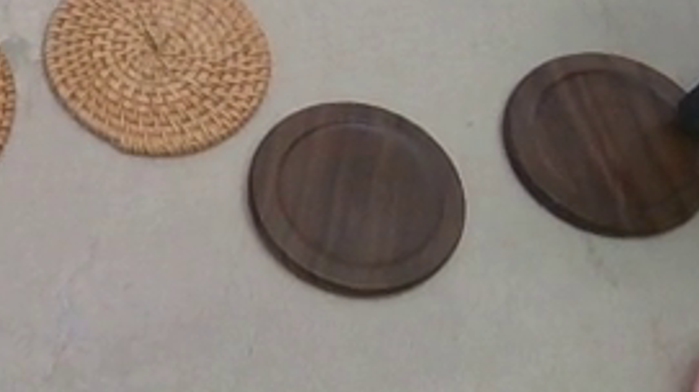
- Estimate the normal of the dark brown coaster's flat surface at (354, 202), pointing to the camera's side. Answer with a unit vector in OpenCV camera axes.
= [0.28, -0.50, -0.82]
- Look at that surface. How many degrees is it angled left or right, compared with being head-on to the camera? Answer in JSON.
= {"direction": "right", "degrees": 19}
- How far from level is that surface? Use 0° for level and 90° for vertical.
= 1°
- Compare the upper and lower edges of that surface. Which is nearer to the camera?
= The lower edge
